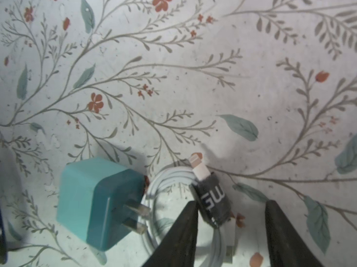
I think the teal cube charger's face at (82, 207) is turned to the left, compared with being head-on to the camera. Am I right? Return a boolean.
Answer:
True
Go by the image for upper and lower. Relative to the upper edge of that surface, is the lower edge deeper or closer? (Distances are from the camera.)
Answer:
Deeper.
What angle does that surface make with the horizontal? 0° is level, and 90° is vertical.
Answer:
2 degrees.
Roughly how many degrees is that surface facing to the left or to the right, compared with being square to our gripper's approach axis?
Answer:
Left by 15 degrees.
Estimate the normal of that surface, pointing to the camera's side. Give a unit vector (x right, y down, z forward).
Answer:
(-0.53, 0.09, -0.84)
